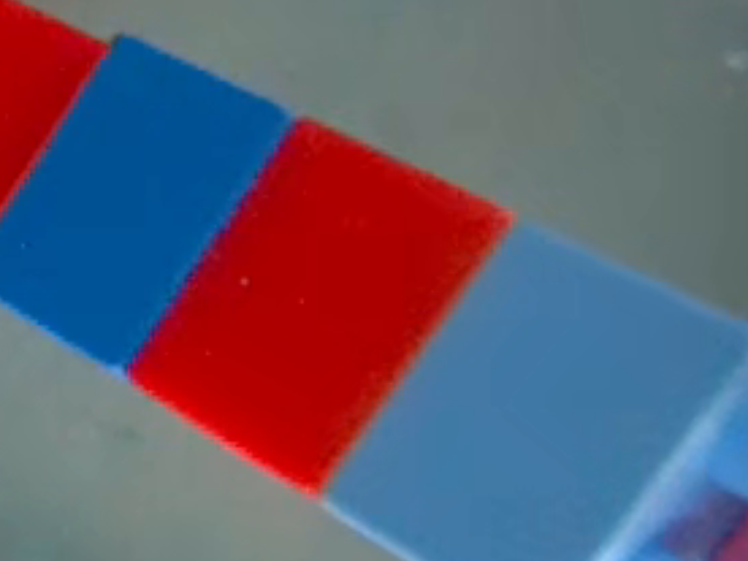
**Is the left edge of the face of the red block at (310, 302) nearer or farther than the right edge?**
Farther

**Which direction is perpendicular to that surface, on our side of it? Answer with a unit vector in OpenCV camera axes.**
[-0.37, -0.17, -0.91]

